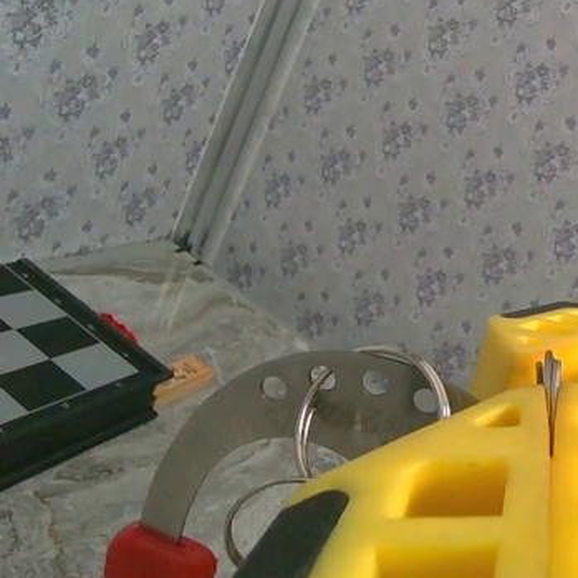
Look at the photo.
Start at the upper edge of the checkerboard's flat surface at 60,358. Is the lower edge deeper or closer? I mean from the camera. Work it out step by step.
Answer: Normal (right, down, forward): x=0.32, y=-0.82, z=-0.47
Result: closer
